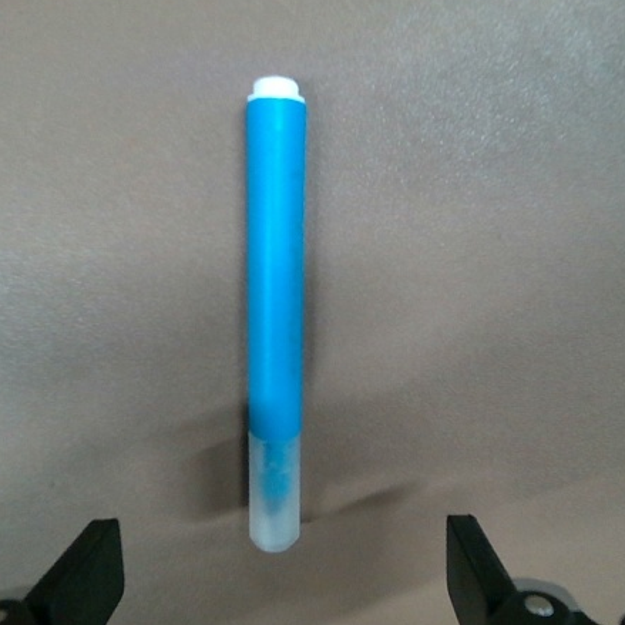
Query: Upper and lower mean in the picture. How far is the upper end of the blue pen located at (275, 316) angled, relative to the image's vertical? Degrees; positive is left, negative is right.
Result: 0
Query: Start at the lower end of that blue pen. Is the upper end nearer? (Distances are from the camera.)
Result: yes
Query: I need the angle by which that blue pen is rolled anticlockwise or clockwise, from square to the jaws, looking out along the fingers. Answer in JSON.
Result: {"direction": "clockwise", "degrees": 2}
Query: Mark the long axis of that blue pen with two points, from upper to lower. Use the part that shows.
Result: (277, 77) and (273, 551)
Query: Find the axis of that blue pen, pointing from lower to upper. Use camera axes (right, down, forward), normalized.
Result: (0.02, -0.98, -0.19)
